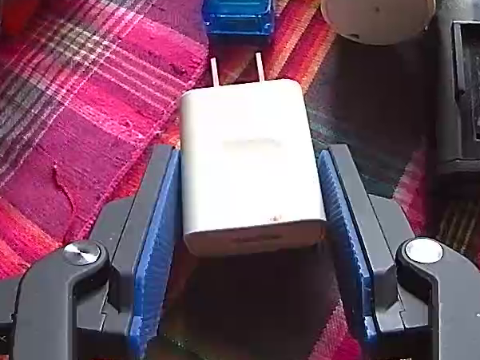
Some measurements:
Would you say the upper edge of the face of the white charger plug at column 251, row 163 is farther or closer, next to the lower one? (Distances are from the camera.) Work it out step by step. Normal (right, down, forward): (-0.07, -0.42, -0.90)
Result: farther
